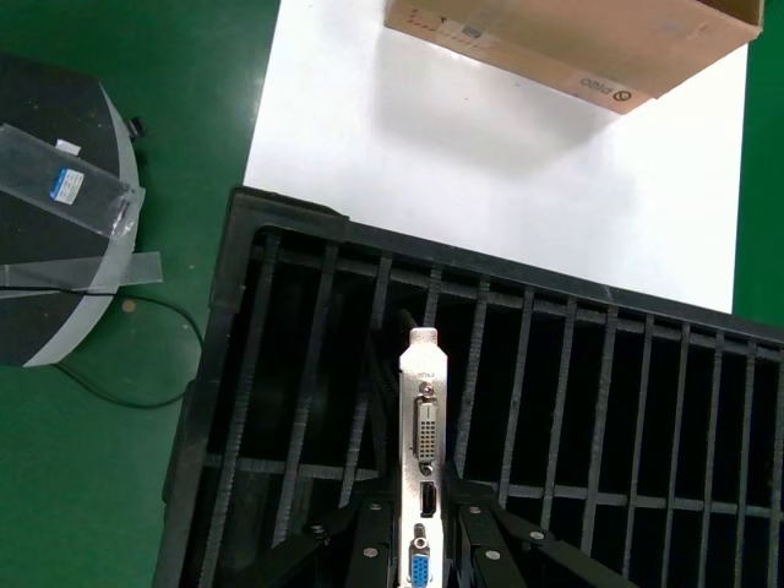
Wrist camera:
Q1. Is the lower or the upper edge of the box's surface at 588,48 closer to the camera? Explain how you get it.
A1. Normal (right, down, forward): x=-0.19, y=0.97, z=-0.13
Result: Upper.

